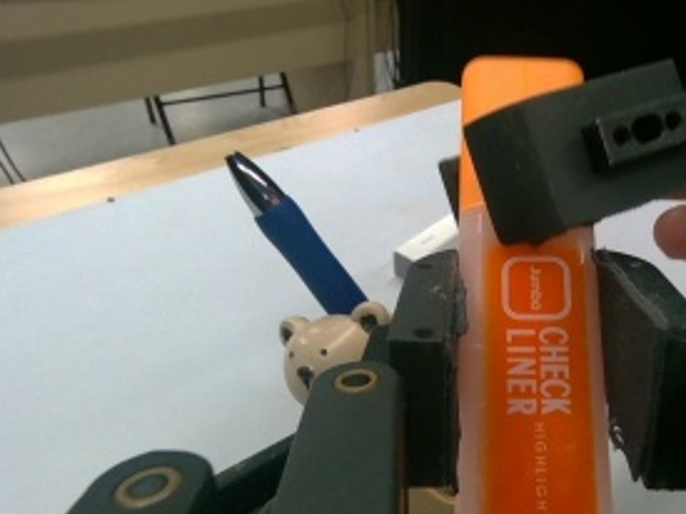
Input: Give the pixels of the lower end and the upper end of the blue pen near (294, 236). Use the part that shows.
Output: (351, 310) and (231, 155)
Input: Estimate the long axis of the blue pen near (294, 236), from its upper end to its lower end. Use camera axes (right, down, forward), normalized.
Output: x=0.58, y=0.79, z=0.20
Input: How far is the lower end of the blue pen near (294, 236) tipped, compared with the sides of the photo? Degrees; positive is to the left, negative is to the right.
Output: -38
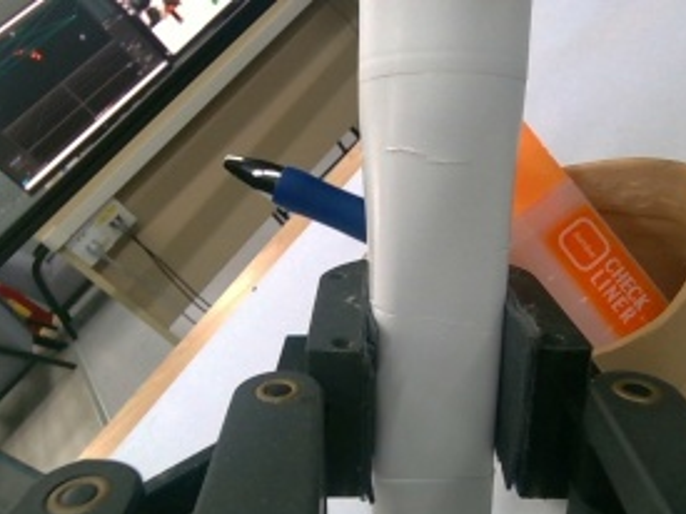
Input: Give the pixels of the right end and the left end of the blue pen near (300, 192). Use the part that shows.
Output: (373, 222) and (225, 160)
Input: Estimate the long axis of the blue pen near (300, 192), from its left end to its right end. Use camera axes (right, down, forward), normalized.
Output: x=0.92, y=0.38, z=0.00
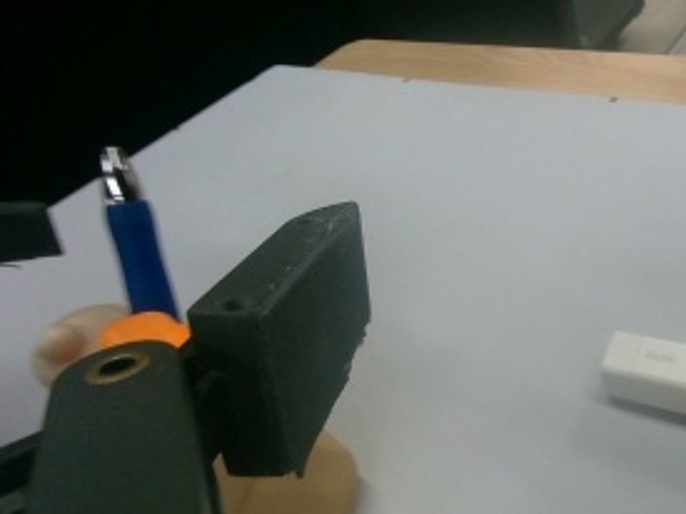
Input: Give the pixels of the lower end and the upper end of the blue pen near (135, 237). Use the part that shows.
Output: (158, 323) and (111, 147)
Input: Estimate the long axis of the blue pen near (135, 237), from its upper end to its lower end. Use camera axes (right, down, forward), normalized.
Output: x=0.22, y=0.97, z=0.07
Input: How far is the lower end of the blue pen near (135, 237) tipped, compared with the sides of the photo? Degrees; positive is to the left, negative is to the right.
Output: -15
